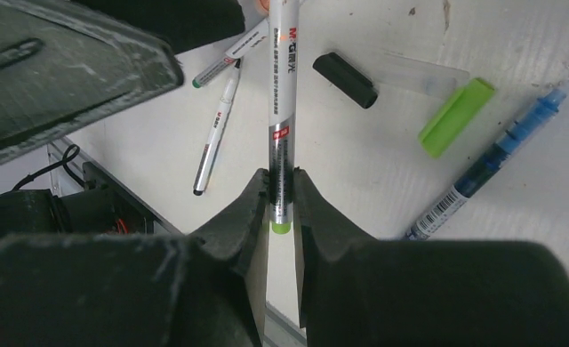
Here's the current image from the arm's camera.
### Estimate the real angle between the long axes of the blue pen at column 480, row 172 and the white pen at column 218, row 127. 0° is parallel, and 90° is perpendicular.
6°.

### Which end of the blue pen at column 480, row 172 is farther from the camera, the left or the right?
The left end.

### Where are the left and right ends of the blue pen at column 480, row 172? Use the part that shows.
column 408, row 243 and column 564, row 89

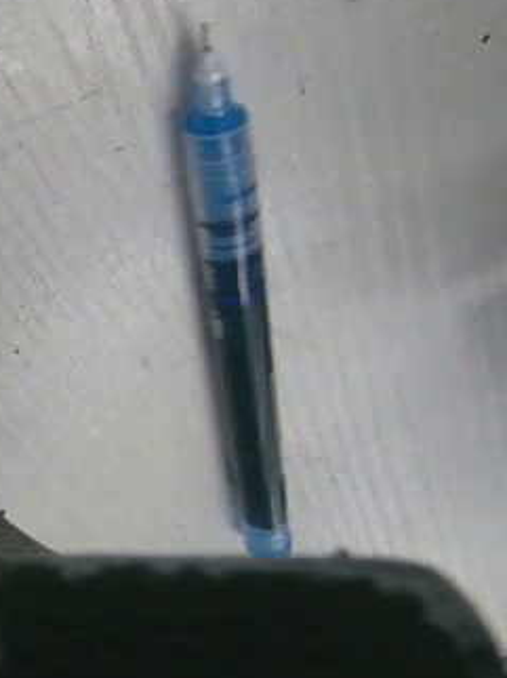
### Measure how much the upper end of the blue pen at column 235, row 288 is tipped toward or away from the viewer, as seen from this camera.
45° toward the viewer.

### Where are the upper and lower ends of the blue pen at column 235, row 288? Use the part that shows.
column 203, row 26 and column 266, row 557

